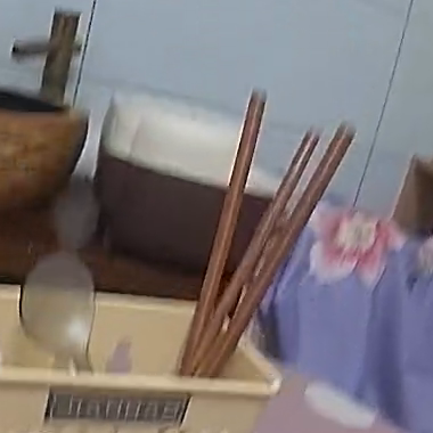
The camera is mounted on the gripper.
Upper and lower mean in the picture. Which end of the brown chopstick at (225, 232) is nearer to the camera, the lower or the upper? lower
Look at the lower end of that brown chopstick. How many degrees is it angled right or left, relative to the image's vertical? left by 15°
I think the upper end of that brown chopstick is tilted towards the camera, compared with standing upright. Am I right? no
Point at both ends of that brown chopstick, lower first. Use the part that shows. (186, 373) and (260, 91)
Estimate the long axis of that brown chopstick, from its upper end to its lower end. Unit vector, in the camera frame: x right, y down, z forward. [-0.26, 0.93, -0.26]
